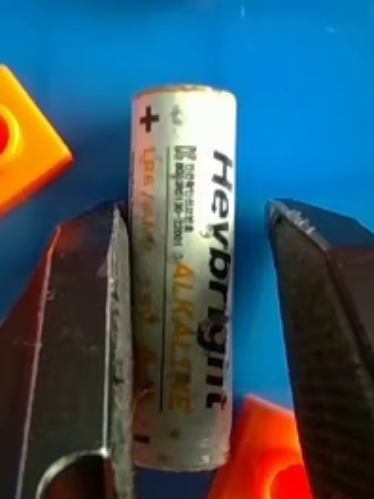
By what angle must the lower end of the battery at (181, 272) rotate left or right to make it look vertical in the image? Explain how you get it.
Ends: lower (186, 470); upper (176, 85)
Result: Turn it left by 1 degree
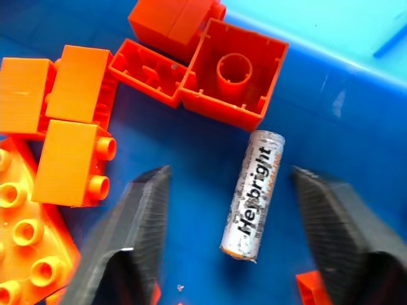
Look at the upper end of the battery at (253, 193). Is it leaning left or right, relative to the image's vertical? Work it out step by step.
Ends: upper (269, 131); lower (236, 258)
Result: Right
